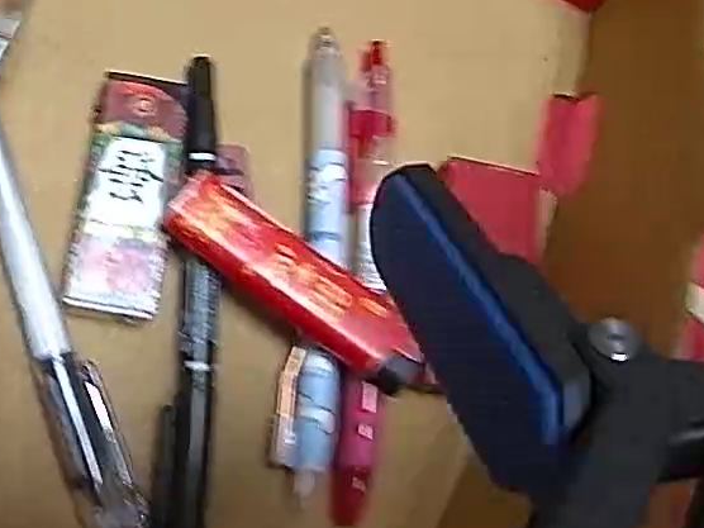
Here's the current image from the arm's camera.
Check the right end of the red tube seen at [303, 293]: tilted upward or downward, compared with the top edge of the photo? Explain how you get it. Ends: right [430, 387]; left [176, 194]
Result: down
